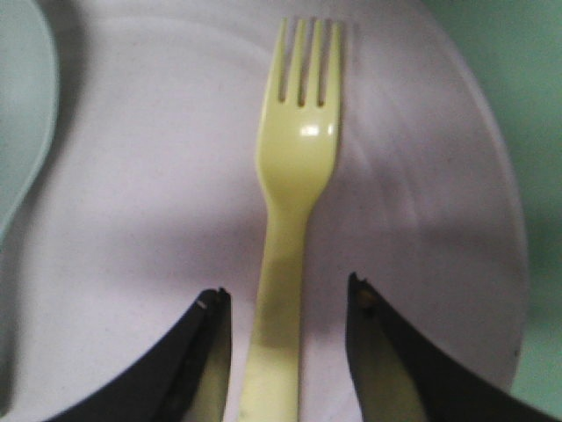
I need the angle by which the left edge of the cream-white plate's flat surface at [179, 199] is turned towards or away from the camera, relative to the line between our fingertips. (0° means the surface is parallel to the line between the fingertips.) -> Away by 1 degree
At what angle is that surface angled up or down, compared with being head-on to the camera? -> Down by 8 degrees
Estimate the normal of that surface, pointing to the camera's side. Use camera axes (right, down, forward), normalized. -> (-0.03, 0.16, -0.99)
